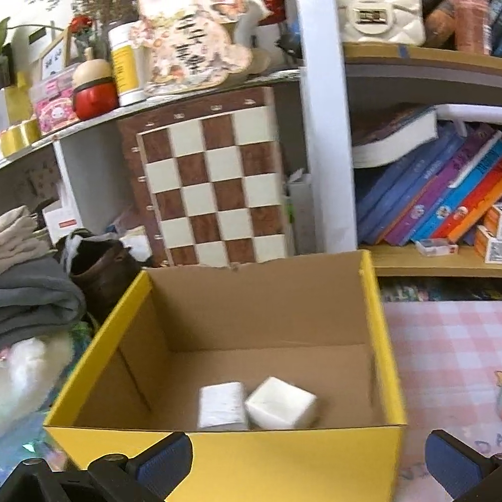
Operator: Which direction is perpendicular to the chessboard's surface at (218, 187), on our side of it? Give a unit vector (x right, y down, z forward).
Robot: (-0.17, 0.42, -0.89)
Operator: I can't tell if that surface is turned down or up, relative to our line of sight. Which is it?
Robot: Down.
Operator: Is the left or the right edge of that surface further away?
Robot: Left.
